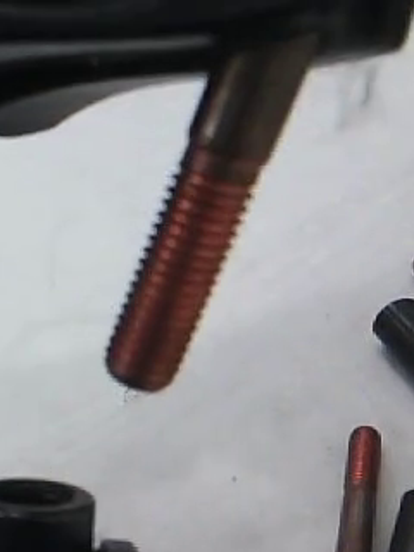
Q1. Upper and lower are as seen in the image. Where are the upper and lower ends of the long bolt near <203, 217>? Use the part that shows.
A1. <276, 23> and <138, 390>

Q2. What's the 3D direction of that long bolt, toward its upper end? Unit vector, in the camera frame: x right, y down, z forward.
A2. x=0.33, y=-0.88, z=-0.33

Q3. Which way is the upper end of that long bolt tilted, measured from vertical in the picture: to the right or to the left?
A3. To the right

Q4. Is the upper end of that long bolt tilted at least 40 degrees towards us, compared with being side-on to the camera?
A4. No

